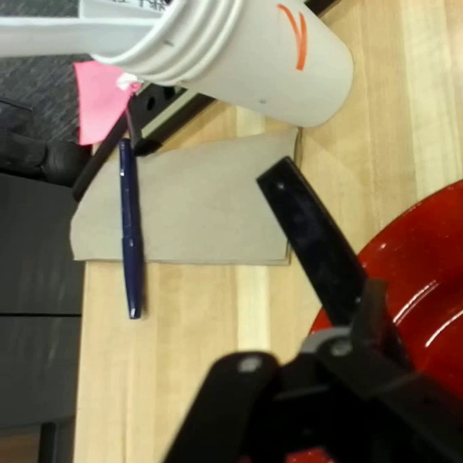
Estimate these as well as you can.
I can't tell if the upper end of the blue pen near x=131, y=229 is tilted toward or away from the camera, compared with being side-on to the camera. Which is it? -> Away
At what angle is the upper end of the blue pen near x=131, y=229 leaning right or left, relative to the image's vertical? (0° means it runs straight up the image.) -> Left by 3 degrees
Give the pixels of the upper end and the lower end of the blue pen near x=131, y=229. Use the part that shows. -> x=126, y=138 and x=136, y=318
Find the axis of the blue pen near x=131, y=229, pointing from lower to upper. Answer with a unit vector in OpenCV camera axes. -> (-0.09, -0.93, 0.37)
